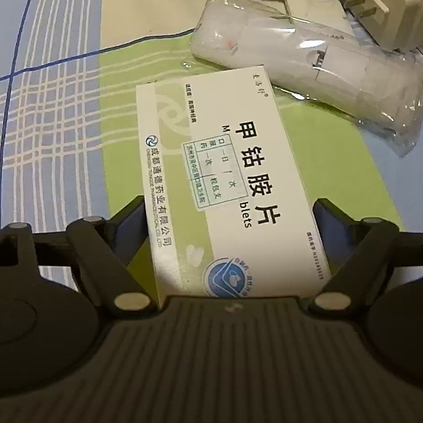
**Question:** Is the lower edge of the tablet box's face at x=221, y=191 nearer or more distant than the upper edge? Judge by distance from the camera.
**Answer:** Nearer.

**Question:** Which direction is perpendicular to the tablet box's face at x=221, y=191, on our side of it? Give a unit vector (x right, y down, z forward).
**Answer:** [-0.07, -0.29, -0.96]

